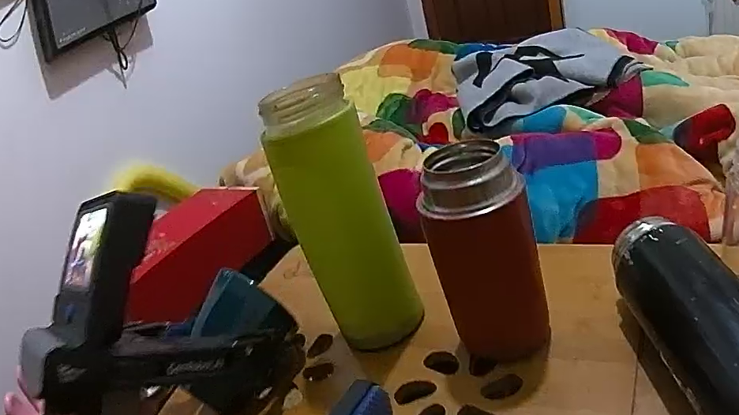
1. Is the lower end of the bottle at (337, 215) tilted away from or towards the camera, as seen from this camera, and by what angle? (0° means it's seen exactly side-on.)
24 degrees away
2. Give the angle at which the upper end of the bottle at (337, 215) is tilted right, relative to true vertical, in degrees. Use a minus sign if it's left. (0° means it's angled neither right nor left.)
-1
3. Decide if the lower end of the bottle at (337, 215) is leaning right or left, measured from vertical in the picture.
right
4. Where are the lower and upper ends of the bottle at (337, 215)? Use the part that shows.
(394, 343) and (291, 84)
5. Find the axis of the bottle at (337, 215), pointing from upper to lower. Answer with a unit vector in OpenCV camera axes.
[0.33, 0.86, 0.39]
